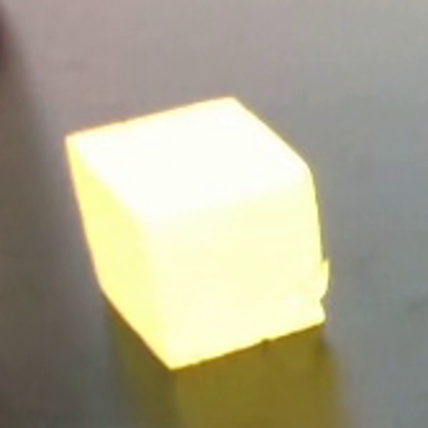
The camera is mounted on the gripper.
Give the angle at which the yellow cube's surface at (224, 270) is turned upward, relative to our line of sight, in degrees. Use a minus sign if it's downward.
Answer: -29
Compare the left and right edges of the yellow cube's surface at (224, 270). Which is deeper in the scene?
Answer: the right edge
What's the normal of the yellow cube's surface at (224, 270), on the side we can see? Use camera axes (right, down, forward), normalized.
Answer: [0.37, 0.43, -0.82]
